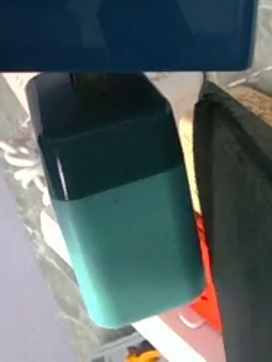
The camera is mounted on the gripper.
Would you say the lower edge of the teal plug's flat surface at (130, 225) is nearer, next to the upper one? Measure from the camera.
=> no
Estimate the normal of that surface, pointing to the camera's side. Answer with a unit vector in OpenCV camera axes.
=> (0.17, 0.46, -0.87)
